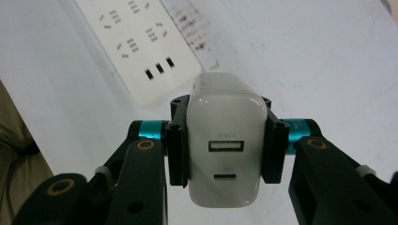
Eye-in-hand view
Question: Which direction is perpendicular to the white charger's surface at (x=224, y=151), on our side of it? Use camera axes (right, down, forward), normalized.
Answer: (-0.01, 0.30, -0.95)

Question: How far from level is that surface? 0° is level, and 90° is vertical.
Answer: 24°

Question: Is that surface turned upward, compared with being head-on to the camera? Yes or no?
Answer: no

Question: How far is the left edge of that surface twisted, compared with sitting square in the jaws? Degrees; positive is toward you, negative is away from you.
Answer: -1

